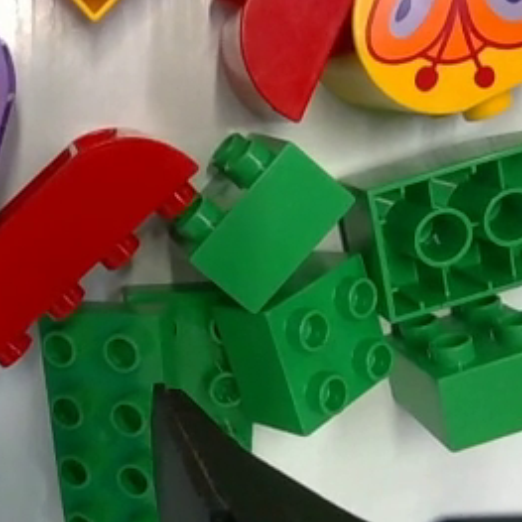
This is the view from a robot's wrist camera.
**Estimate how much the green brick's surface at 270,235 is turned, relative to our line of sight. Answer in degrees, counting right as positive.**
16

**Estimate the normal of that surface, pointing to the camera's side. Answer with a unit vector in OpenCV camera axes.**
(0.26, 0.22, -0.94)

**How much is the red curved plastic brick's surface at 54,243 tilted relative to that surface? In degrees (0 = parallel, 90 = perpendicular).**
1 degree

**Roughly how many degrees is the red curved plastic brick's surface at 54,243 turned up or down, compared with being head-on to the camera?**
12 degrees down

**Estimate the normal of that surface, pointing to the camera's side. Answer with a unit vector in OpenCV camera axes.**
(0.25, 0.24, -0.94)

